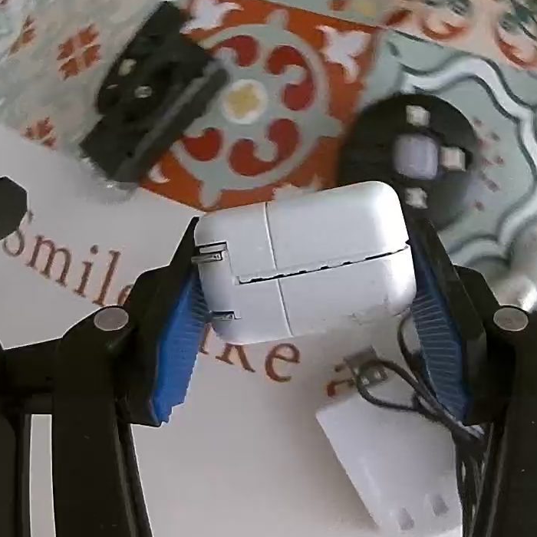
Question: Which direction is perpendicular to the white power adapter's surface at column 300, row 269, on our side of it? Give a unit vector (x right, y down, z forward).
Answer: [-0.17, 0.10, -0.98]

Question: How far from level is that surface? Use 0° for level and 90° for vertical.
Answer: 6°

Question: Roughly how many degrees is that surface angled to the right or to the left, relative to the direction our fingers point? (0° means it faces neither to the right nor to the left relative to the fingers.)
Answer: 6° to the left

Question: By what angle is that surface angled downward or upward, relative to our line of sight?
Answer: 6° downward

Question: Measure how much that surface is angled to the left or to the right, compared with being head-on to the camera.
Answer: 6° to the left

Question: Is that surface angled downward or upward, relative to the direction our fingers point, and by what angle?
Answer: 29° upward

